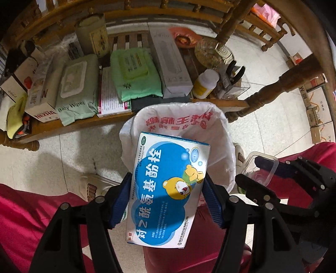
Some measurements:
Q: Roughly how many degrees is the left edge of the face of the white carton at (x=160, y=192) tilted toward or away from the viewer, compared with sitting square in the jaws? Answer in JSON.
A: {"direction": "toward", "degrees": 3}
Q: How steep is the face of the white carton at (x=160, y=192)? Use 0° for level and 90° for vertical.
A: 8°
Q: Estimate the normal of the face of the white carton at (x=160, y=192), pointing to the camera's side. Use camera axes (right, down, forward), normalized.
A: [0.07, -0.14, -0.99]
